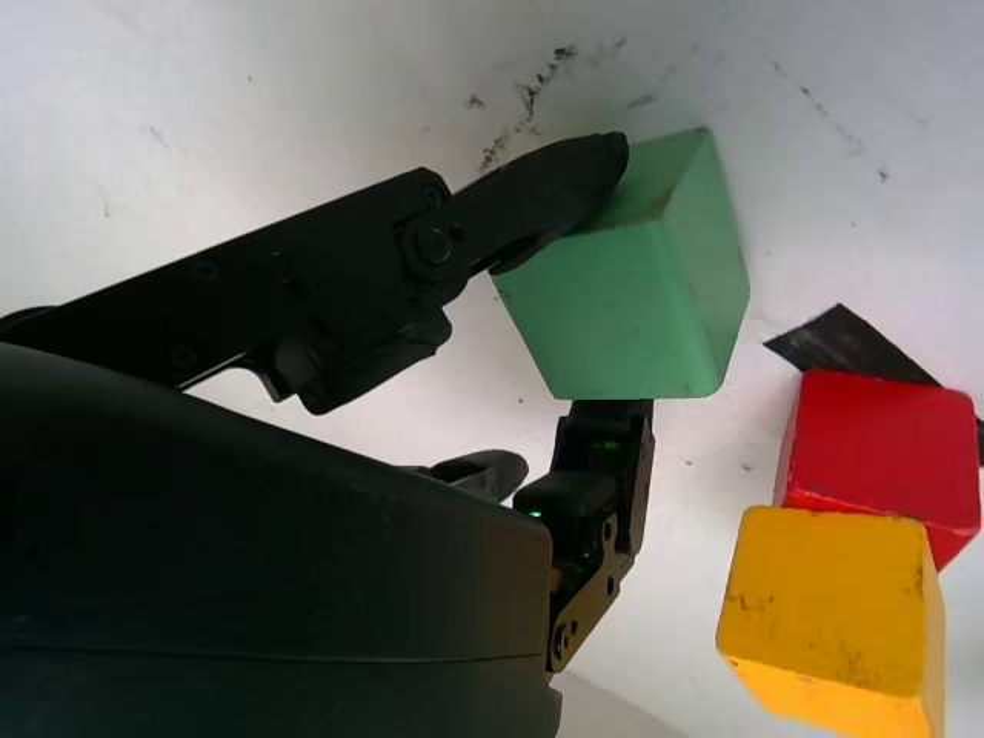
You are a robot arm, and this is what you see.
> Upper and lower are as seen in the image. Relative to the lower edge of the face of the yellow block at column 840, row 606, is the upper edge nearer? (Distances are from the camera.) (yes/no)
No
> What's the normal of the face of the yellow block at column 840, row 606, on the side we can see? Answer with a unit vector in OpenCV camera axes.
x=-0.52, y=-0.64, z=-0.56
